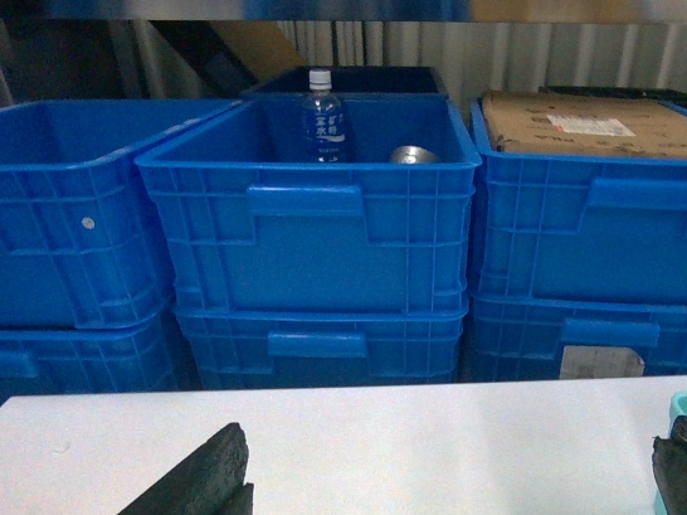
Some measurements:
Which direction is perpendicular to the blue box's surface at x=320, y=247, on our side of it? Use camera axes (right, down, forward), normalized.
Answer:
x=-0.11, y=0.47, z=-0.88
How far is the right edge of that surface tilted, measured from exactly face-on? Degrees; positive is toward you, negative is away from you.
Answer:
10
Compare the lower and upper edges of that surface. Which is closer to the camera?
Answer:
the upper edge
